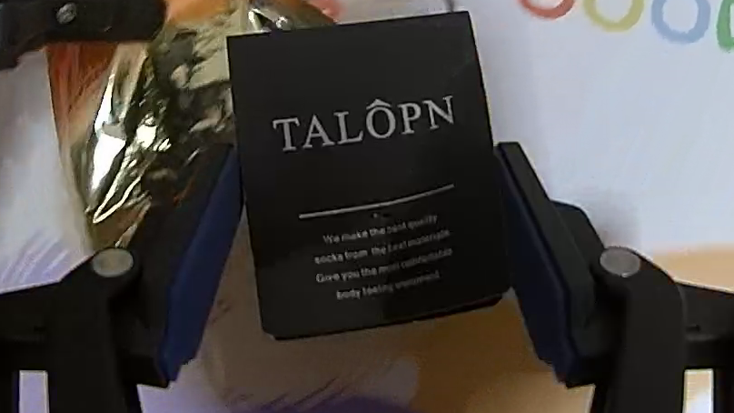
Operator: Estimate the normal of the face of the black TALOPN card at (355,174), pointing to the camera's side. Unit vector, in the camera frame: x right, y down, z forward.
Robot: x=0.03, y=-0.04, z=-1.00
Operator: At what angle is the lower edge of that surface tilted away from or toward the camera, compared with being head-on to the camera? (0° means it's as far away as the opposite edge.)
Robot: 6 degrees toward.
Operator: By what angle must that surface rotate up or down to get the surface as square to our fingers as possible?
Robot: Turn it 38 degrees down.
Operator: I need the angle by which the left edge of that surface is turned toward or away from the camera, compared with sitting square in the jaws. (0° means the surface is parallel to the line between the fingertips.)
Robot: 1 degree toward.
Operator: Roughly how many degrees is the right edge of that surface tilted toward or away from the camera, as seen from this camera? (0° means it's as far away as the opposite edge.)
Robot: 1 degree away.
